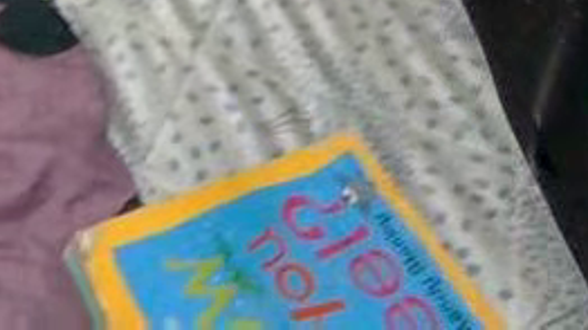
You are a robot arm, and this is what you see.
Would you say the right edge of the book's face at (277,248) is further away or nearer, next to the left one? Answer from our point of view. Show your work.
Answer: Normal (right, down, forward): x=0.37, y=-0.54, z=-0.76
Result: further away
